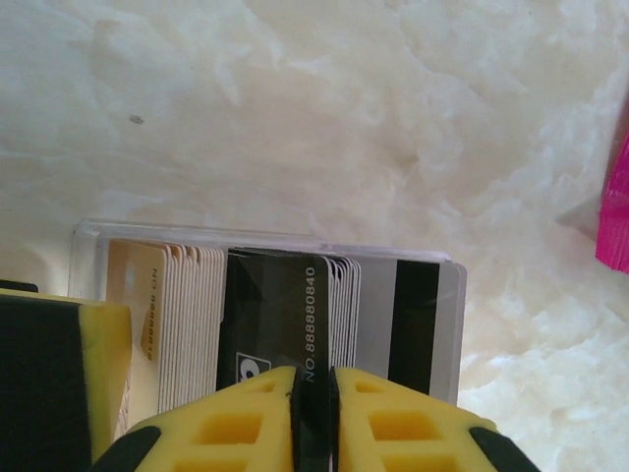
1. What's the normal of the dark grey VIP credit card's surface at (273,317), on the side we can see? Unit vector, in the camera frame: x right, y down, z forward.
(-0.41, -0.05, -0.91)
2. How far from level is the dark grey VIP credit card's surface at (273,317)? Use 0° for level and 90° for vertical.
42°
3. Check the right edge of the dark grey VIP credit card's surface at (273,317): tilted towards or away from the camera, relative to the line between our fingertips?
towards
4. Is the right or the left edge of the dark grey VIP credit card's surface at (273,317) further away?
the left edge
